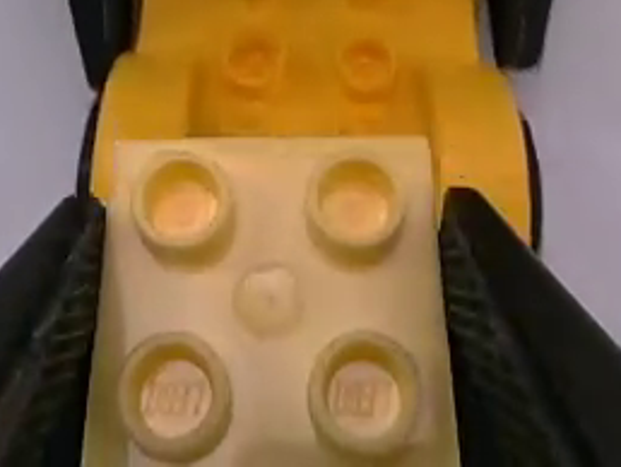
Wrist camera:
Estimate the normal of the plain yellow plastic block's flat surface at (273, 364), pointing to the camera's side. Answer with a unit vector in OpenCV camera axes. [0.02, -0.21, -0.98]
